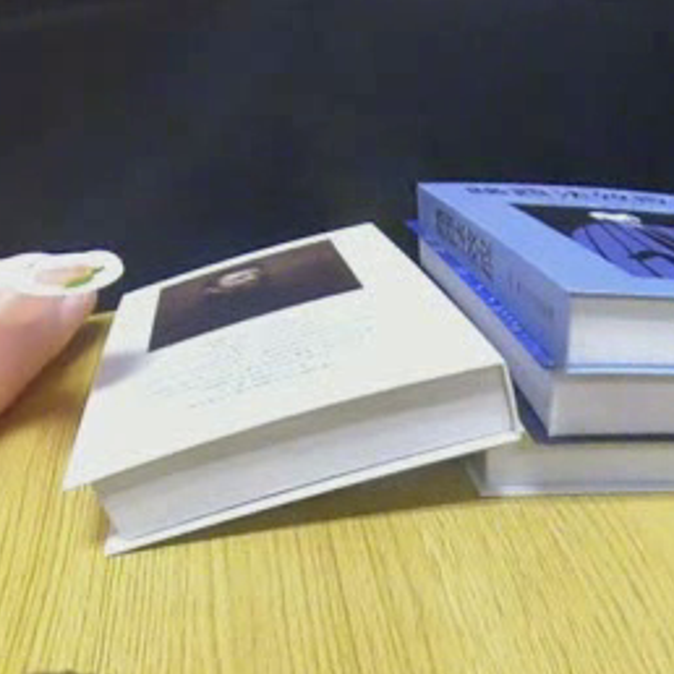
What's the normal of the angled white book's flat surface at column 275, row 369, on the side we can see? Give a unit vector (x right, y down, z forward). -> [-0.28, -0.88, -0.38]
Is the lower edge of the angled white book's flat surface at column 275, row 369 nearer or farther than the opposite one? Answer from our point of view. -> nearer
